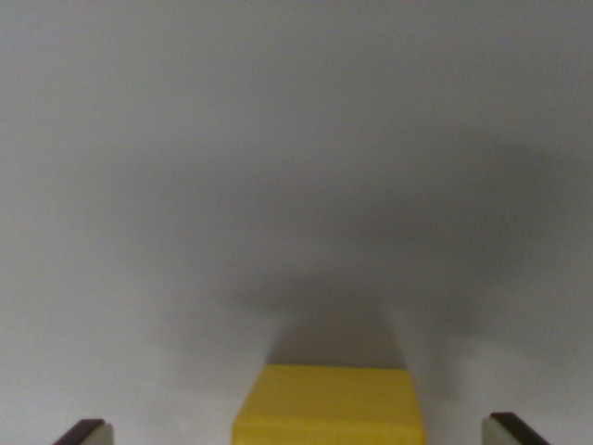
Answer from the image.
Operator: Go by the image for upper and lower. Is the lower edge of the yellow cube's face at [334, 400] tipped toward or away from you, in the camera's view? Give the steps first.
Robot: Normal (right, down, forward): [0.02, -1.00, -0.08]
Result: toward me
